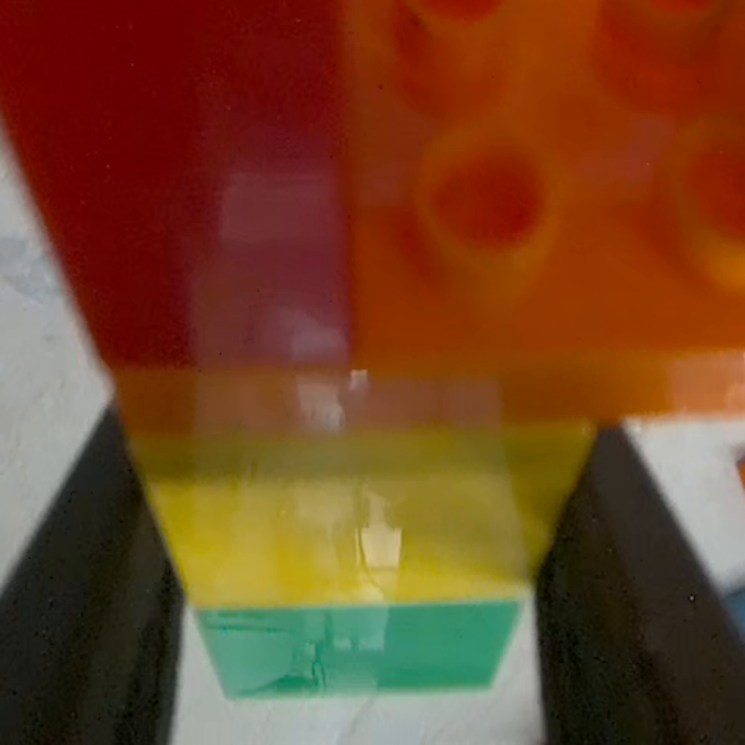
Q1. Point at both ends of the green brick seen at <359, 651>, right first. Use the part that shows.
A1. <523, 645> and <194, 657>

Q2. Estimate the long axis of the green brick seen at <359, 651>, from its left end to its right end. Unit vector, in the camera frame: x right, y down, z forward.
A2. x=1.00, y=-0.04, z=-0.04

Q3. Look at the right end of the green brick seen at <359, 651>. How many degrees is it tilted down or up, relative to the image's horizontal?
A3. 2 degrees up

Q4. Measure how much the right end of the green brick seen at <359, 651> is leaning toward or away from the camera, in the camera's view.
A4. 3 degrees toward

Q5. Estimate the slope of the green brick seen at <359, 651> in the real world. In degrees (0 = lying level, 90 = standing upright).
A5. 3 degrees

